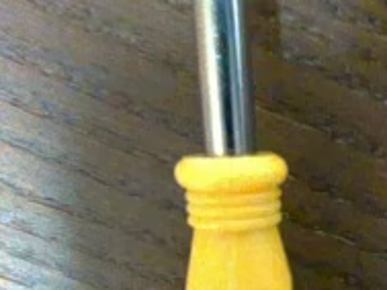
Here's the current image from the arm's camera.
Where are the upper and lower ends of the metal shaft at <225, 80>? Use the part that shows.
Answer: <217, 0> and <232, 154>
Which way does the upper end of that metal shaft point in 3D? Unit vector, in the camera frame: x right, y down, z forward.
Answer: x=-0.09, y=-1.00, z=0.01
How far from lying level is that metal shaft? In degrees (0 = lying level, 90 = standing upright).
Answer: 5°
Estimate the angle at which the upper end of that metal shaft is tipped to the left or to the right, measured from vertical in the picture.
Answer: 6° left
